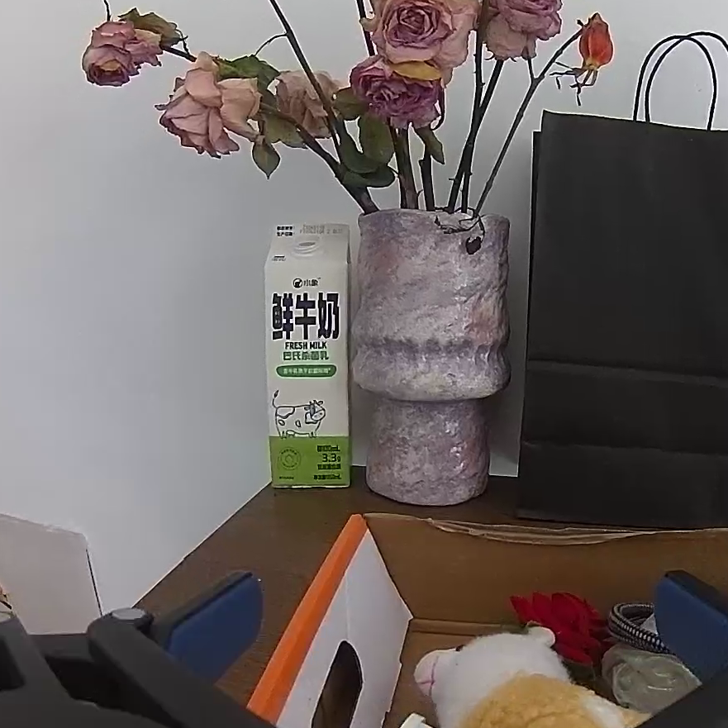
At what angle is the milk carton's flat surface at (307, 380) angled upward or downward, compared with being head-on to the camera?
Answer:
10° down
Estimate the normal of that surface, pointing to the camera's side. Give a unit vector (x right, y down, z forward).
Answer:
[-0.04, 0.15, -0.99]
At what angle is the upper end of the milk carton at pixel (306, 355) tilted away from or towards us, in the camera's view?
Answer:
8° towards
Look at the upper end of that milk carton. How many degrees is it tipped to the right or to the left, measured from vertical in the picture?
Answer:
0°
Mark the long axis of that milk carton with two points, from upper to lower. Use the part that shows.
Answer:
(309, 223) and (309, 488)
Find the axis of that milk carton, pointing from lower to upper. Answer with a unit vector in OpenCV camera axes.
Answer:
[0.01, -0.99, -0.14]
